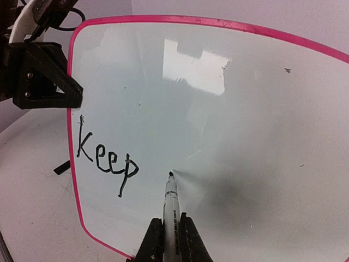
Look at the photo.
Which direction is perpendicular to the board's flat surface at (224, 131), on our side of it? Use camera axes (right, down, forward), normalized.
[-0.31, 0.27, -0.91]

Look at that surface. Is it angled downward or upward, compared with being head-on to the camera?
Down.

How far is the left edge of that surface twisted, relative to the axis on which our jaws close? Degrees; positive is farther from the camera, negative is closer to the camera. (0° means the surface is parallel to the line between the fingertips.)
20

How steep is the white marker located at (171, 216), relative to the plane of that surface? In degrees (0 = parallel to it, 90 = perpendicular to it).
70°.

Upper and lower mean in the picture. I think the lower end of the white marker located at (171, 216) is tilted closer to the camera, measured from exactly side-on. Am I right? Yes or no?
Yes.

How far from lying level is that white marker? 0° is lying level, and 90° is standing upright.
31°.

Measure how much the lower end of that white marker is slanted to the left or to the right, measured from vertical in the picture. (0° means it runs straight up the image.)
1° right.

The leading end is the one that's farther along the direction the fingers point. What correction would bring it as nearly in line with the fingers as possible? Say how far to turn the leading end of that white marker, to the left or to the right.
0°.

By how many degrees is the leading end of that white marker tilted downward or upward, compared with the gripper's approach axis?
12° down.

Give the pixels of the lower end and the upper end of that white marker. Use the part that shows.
(172, 261) and (170, 172)

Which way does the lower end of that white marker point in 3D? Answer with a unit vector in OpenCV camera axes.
[0.02, 0.24, -0.97]

